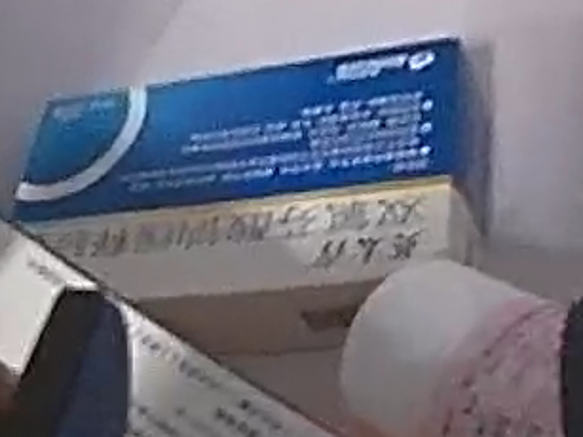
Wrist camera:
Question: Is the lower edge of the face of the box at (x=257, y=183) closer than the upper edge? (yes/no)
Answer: yes

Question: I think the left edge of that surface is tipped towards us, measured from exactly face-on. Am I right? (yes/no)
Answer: no

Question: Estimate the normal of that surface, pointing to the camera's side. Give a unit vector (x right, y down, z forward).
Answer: [-0.37, -0.52, -0.77]

